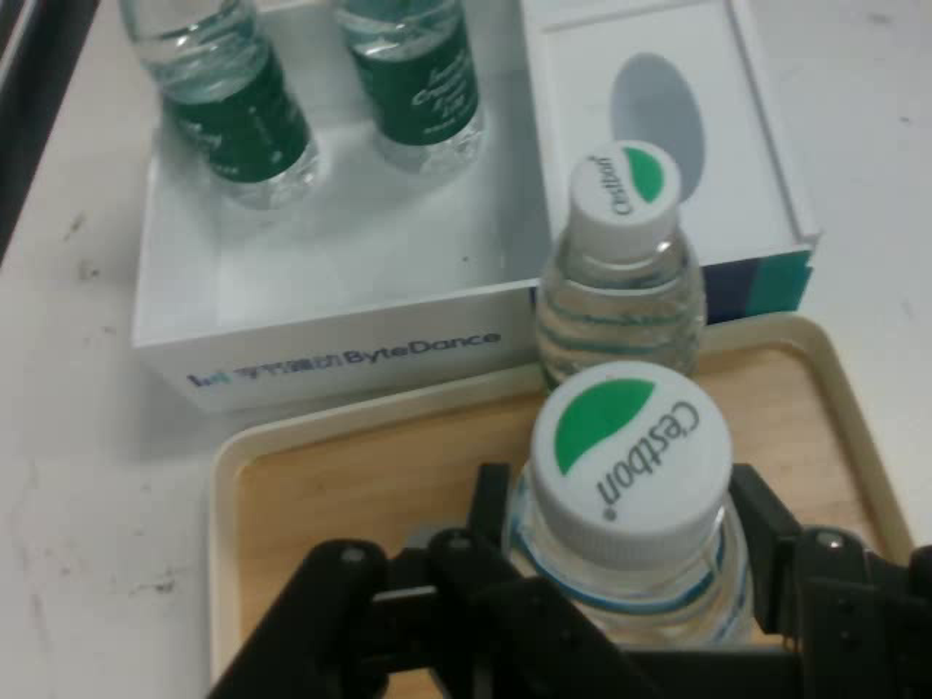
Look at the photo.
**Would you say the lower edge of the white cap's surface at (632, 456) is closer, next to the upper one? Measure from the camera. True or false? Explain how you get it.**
Normal (right, down, forward): [-0.11, -0.62, -0.77]
Result: true

